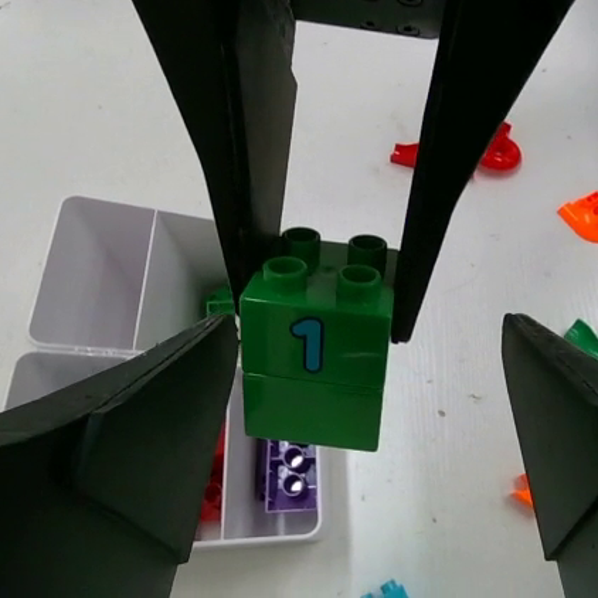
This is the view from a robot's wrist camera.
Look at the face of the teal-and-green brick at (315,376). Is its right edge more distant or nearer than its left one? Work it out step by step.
Normal (right, down, forward): (-0.21, 0.51, -0.84)
Result: nearer

